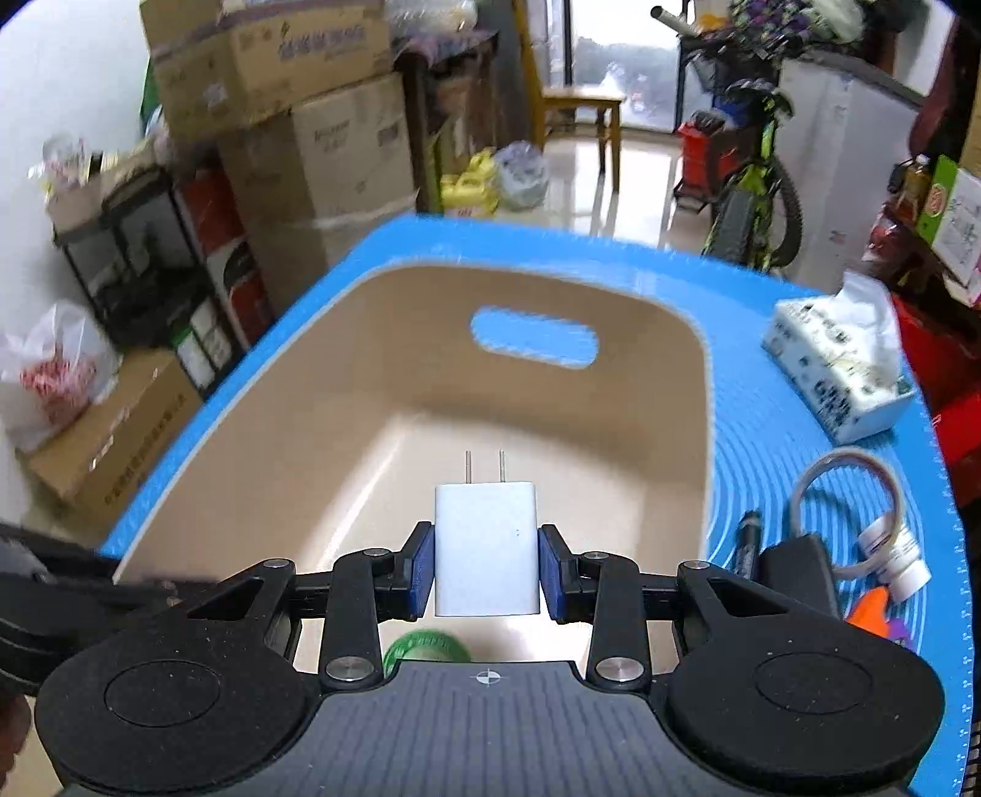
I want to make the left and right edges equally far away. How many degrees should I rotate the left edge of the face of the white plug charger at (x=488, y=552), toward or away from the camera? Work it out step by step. Normal (right, down, forward): [-0.04, -0.51, -0.86]
Result: turn it toward the camera by 3 deg
